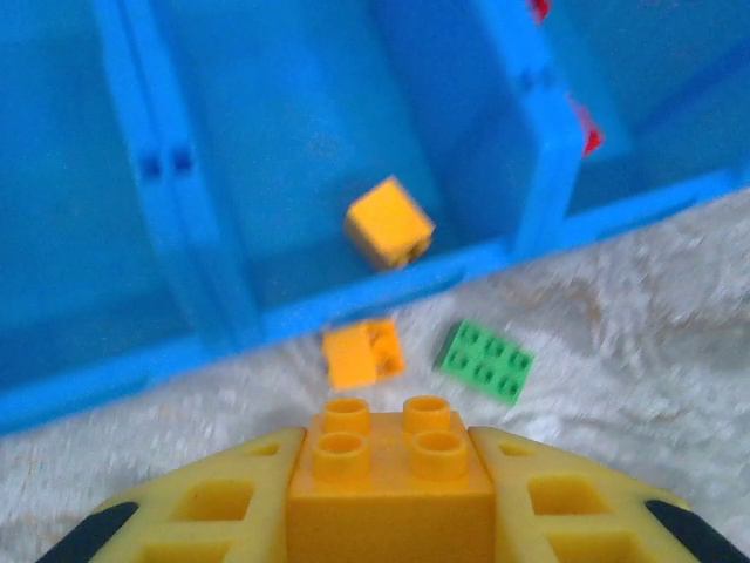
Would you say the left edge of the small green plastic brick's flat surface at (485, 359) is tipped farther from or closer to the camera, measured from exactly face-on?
Closer.

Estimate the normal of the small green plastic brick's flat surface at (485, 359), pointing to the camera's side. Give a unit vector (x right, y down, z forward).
x=0.13, y=-0.22, z=-0.97

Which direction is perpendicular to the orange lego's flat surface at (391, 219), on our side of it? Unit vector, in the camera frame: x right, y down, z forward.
x=0.16, y=-0.19, z=-0.97

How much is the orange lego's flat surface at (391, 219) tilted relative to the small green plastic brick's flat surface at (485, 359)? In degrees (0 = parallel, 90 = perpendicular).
3°.

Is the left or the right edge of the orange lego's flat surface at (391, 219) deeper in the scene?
Right.

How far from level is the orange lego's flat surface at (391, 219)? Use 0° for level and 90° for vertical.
1°.

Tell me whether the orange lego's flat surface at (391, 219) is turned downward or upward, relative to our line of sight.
Up.

